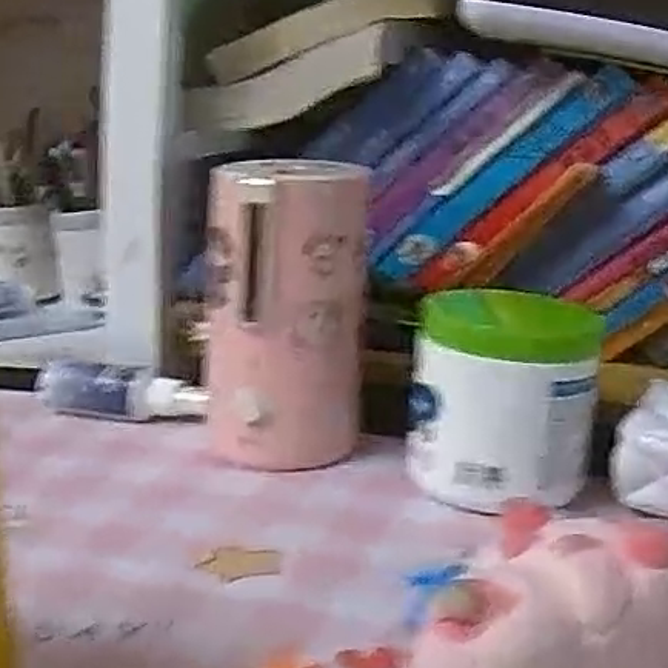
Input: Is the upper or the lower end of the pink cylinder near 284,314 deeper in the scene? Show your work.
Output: Ends: upper 287,160; lower 285,470
Axis, lower to upper (right, down, forward): (0.01, -0.97, -0.26)
Result: The lower end
